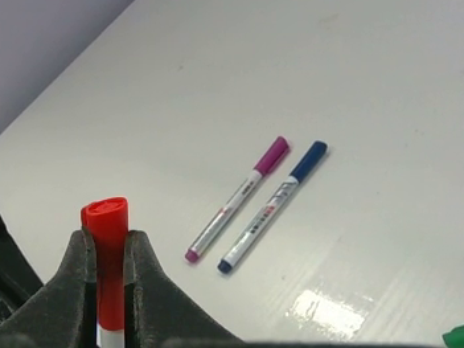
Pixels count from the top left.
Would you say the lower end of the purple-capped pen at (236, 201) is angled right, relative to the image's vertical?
No.
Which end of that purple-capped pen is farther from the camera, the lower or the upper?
The upper end.
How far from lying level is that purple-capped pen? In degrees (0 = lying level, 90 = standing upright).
1°.
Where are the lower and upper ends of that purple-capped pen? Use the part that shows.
(187, 260) and (286, 140)
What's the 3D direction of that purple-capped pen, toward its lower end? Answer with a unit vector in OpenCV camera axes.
[-0.59, 0.72, -0.37]
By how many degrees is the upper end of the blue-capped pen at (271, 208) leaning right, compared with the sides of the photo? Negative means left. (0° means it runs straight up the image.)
38
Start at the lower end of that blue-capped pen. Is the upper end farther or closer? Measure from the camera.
Farther.
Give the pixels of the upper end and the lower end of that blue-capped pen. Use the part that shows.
(323, 142) and (221, 272)
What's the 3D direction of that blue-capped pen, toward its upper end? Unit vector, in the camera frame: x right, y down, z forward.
[0.58, -0.72, 0.37]
